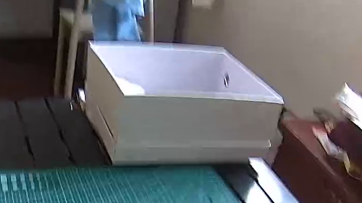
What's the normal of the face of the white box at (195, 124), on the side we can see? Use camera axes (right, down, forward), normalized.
[0.39, 0.43, -0.81]
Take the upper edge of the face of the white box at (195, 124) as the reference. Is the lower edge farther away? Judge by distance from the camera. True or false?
True
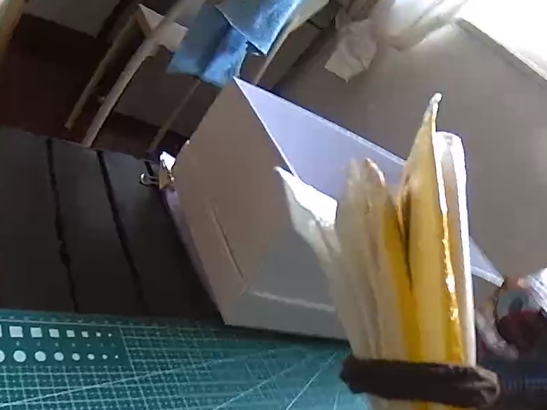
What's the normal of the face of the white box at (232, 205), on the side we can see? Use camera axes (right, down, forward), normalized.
[-0.75, -0.28, -0.59]
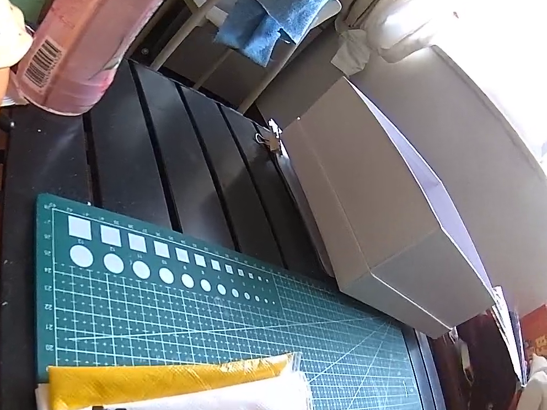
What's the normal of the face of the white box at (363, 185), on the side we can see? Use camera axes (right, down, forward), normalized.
[-0.65, -0.34, -0.68]
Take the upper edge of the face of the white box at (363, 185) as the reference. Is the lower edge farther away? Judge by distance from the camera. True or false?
False
